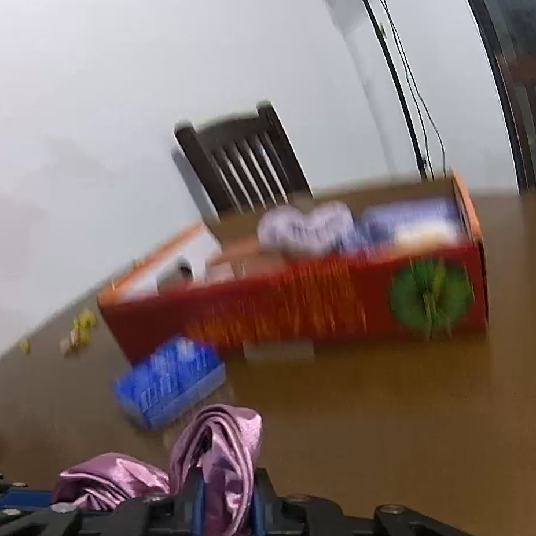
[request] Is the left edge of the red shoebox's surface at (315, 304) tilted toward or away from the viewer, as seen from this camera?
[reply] Away.
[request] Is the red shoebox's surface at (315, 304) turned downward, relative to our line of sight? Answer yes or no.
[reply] Yes.
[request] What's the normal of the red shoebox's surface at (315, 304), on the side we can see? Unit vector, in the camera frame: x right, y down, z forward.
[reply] [-0.31, 0.44, -0.84]
